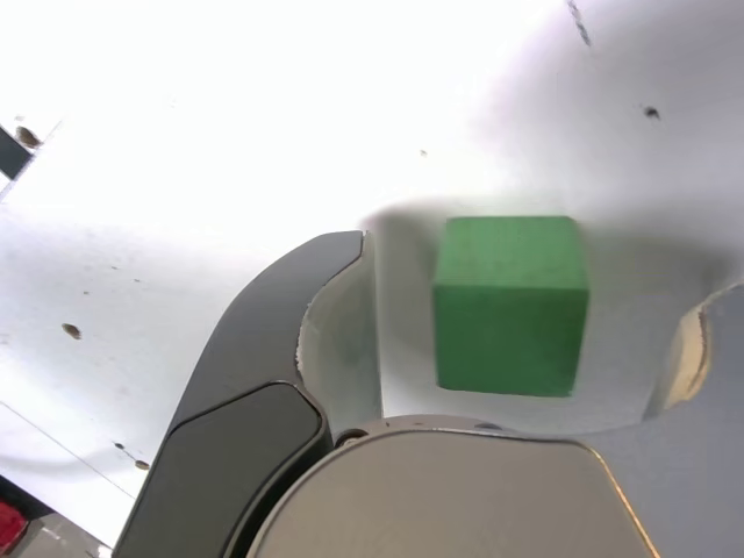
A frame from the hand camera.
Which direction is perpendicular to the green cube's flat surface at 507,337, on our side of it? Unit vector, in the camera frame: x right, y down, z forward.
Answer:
[-0.17, 0.43, -0.89]
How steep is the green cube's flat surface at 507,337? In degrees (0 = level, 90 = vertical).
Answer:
9°
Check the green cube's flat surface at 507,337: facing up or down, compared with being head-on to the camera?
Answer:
down
